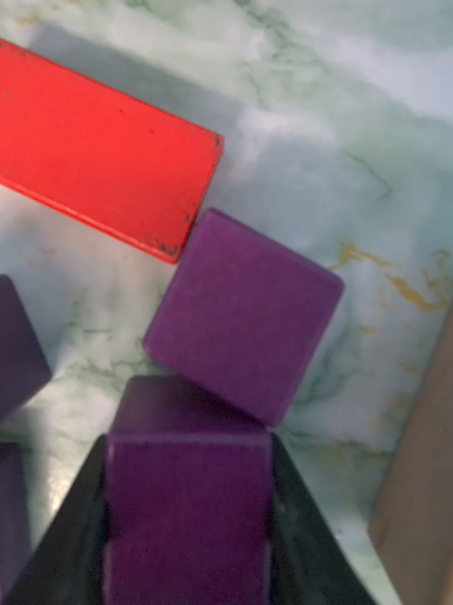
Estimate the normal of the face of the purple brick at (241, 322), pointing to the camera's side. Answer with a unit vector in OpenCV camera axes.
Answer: (0.05, 0.16, -0.99)
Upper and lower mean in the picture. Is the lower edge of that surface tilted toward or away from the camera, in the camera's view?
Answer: away
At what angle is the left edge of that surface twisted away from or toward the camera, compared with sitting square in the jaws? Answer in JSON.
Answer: {"direction": "away", "degrees": 4}
